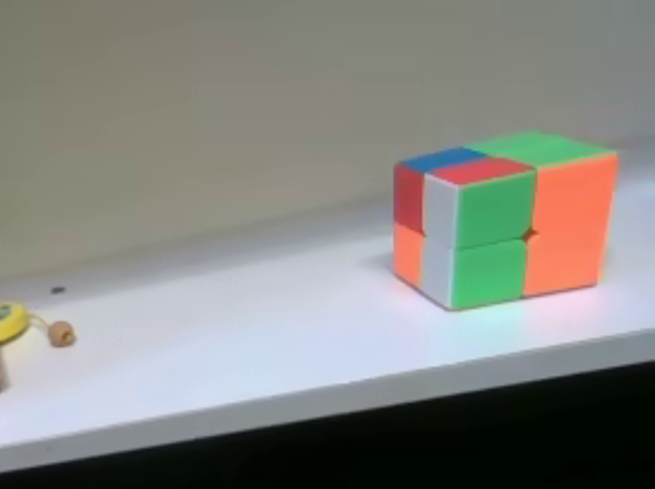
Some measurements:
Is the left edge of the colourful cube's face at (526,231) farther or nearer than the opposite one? nearer
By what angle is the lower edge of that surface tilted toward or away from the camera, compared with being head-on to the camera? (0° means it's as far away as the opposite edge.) away from the camera by 23 degrees
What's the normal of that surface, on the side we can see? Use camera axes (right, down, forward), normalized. (0.29, 0.34, -0.89)
